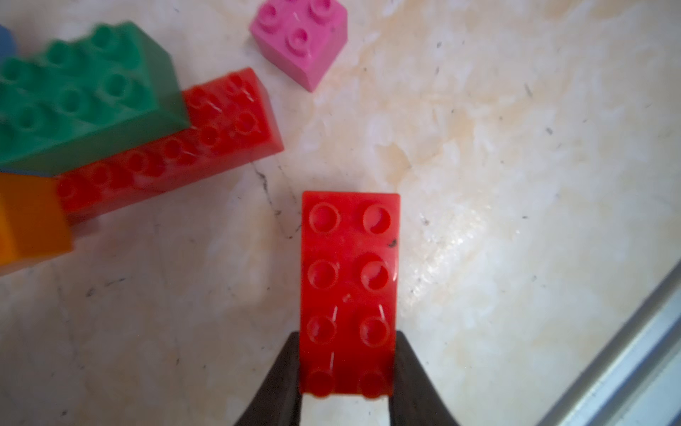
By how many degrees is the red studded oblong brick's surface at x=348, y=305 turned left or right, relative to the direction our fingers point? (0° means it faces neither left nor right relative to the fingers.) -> 1 degree right
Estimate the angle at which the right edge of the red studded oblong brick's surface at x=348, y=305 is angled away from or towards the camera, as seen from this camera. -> 2 degrees away from the camera
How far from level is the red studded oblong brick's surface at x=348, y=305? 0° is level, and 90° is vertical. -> 2 degrees
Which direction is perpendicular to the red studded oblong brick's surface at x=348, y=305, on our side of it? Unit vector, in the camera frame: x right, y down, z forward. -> x=0.00, y=0.03, z=-1.00
